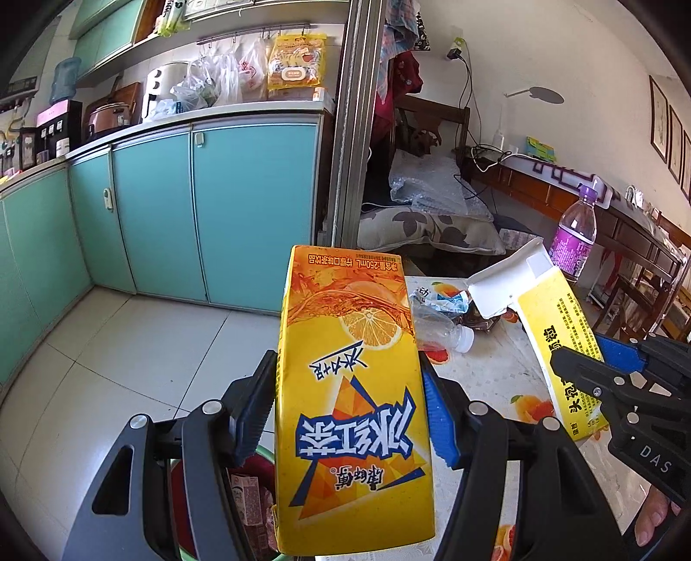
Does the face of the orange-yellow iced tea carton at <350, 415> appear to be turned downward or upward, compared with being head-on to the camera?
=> Upward.
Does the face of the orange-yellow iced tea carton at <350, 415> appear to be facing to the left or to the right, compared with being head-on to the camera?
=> To the right.
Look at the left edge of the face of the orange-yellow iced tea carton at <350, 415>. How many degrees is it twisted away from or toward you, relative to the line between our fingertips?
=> Toward me by 8°.
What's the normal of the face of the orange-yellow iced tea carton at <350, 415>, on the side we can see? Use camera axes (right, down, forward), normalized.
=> x=0.15, y=-0.64, z=-0.76
